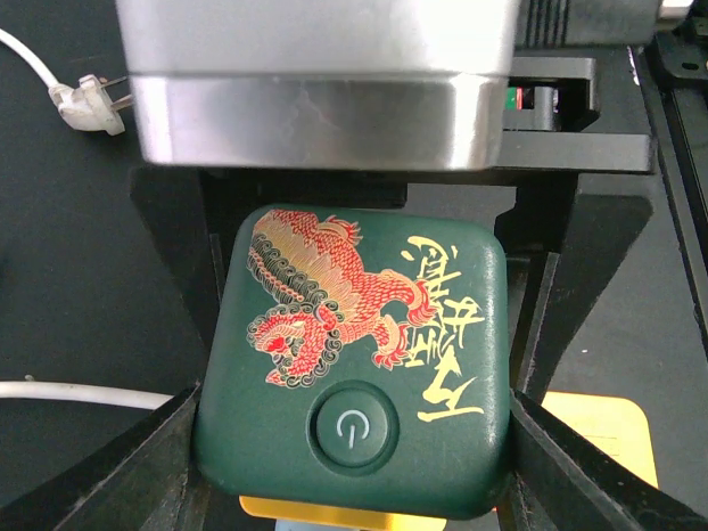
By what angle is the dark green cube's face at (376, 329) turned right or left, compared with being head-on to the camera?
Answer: 4° right.
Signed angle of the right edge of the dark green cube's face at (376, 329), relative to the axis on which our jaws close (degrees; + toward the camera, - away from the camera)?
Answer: -1
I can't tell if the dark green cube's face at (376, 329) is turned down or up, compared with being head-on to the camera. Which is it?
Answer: Up.
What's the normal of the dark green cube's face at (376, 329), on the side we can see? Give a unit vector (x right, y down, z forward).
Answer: x=0.01, y=-0.34, z=-0.94
